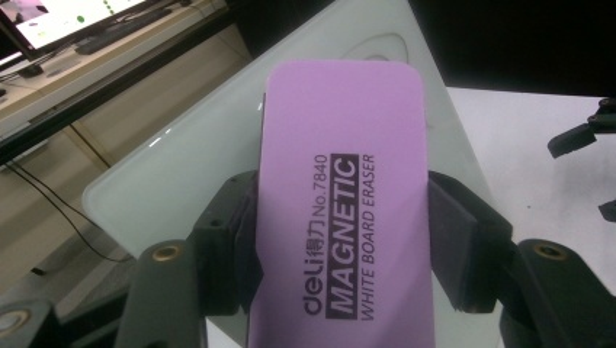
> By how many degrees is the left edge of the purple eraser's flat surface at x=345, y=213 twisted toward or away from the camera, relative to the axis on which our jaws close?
1° toward
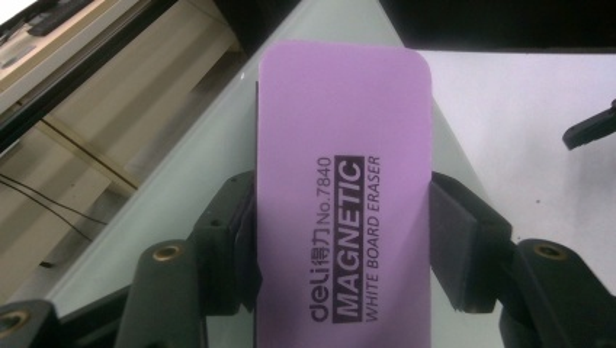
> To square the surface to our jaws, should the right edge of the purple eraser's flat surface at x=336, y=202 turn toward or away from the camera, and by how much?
turn it 6° toward the camera
